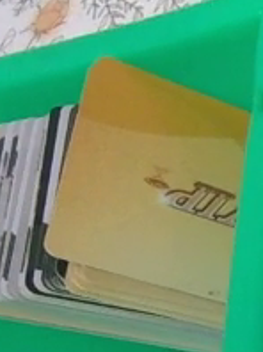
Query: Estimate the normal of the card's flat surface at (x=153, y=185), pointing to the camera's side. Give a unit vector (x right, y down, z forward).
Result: [0.16, -0.43, -0.89]
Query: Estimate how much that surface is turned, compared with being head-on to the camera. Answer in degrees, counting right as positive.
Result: 12
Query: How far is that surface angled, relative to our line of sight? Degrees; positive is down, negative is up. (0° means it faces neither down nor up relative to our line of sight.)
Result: -26
